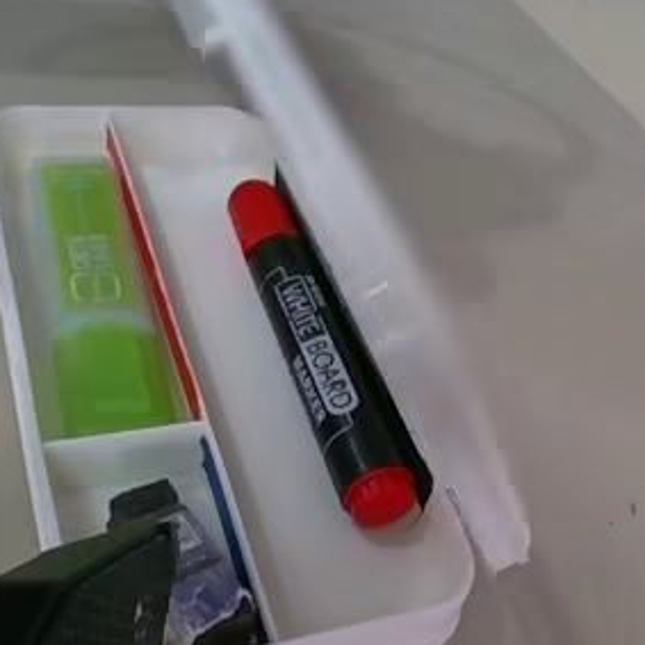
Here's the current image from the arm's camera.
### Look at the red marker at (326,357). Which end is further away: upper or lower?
upper

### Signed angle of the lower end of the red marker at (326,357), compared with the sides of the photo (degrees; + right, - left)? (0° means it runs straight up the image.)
23

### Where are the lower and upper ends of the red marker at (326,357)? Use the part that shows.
(398,524) and (250,180)

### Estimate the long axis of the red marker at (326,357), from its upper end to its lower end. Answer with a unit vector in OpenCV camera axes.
(0.29, 0.66, -0.69)

